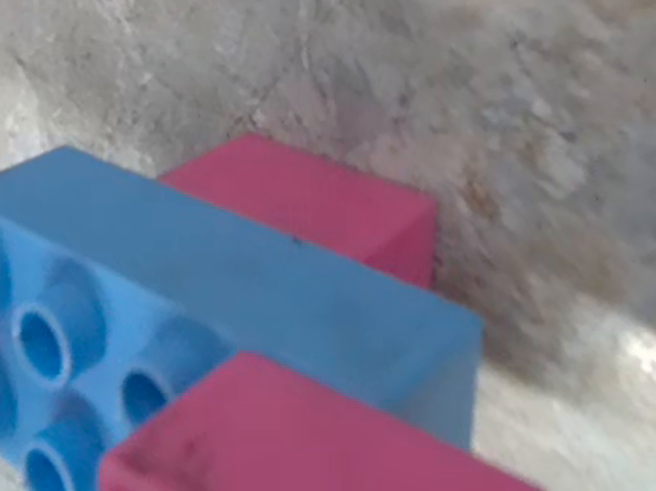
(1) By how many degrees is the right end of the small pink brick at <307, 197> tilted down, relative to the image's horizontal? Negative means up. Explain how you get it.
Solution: Ends: right <442, 248>; left <173, 146>
Result: 21
